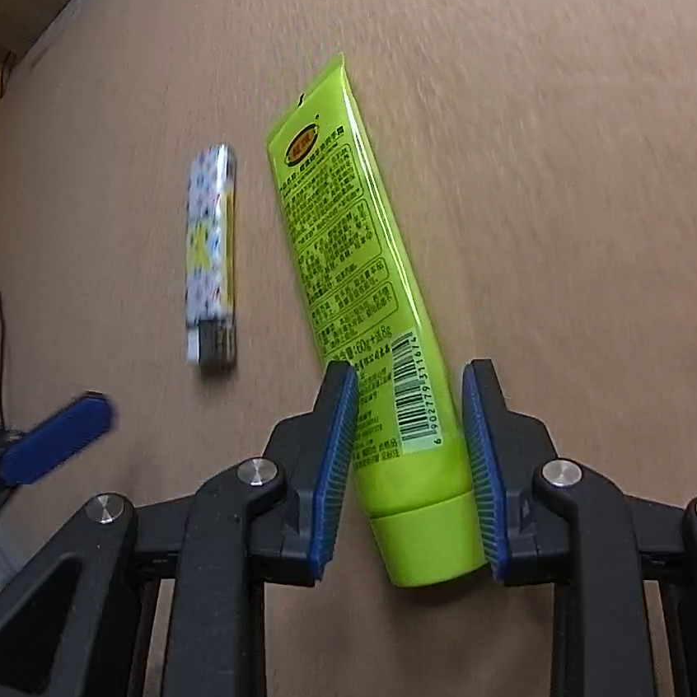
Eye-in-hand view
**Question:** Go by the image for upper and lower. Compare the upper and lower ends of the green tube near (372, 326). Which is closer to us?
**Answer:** The lower end.

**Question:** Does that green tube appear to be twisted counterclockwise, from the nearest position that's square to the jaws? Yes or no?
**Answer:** Yes.

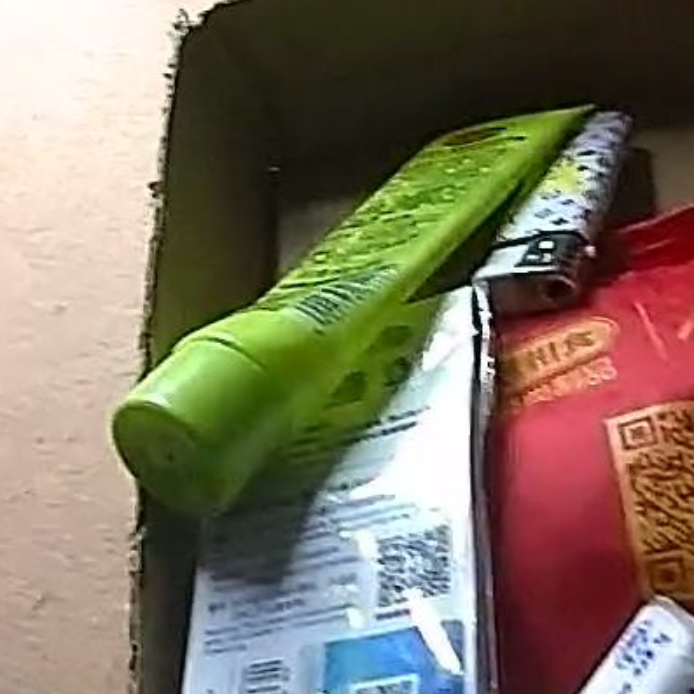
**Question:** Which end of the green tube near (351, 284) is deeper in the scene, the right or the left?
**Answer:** The right end.

